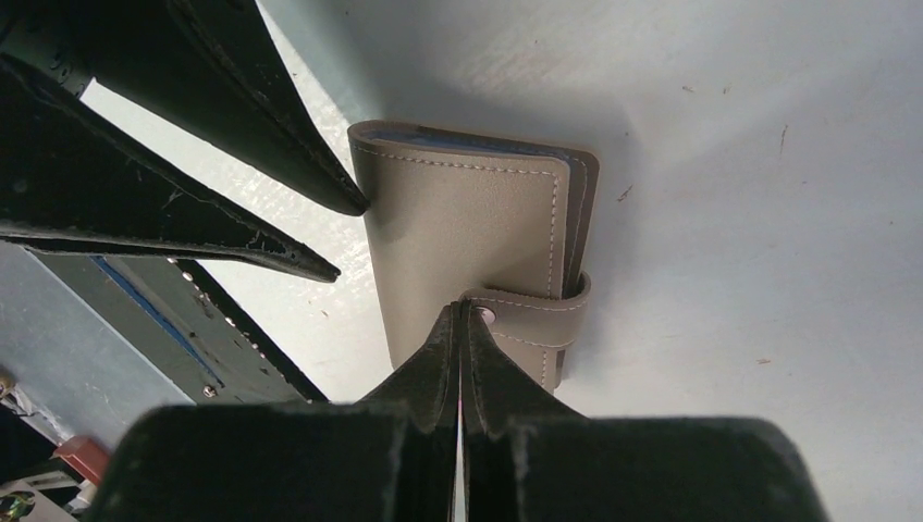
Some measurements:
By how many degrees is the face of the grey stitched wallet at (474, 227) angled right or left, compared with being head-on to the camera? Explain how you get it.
Normal (right, down, forward): (-0.40, 0.55, -0.73)
Result: Left by 26°.
